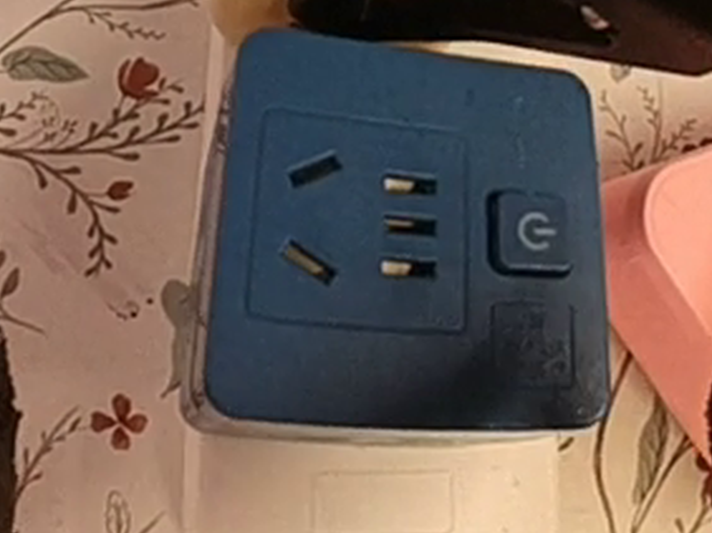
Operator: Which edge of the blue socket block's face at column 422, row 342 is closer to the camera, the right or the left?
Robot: left
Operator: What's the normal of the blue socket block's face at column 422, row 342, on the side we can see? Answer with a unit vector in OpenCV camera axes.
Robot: (0.18, -0.17, -0.97)
